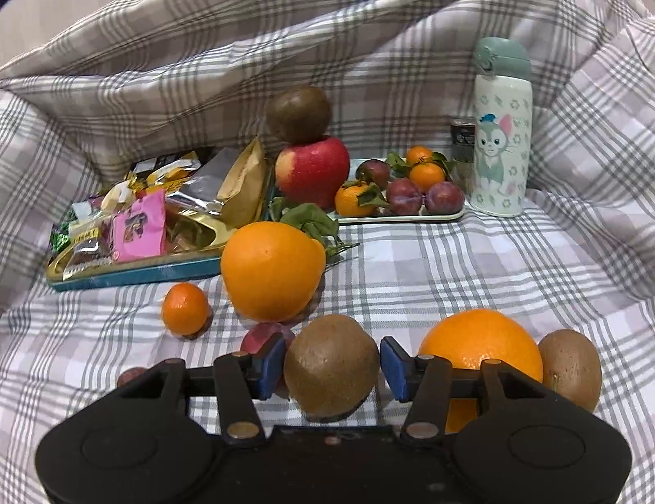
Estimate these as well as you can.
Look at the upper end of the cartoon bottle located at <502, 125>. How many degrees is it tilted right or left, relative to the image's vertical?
Right by 2 deg
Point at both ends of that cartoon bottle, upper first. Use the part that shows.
<500, 36> and <494, 216>
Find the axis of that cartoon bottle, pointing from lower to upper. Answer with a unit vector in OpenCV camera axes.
(-0.09, -0.88, -0.47)
